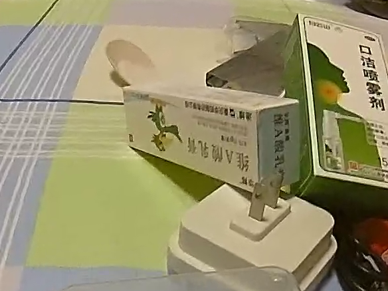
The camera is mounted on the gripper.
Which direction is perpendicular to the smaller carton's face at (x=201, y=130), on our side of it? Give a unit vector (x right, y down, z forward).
(-0.82, 0.19, -0.55)
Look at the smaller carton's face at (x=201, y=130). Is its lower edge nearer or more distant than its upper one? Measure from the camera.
more distant
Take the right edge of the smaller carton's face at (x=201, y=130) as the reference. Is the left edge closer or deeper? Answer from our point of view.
deeper
